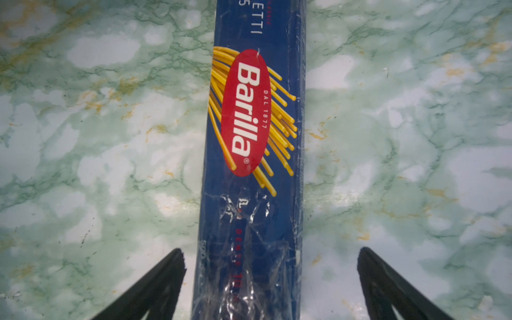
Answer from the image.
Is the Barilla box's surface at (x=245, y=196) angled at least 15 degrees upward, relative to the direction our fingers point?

Yes.

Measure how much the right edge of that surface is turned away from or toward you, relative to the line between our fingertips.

Away from me by 1 degree.

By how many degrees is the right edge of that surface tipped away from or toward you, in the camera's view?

Toward me by 6 degrees.

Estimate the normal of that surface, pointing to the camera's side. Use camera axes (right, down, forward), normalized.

[-0.05, -0.16, -0.99]

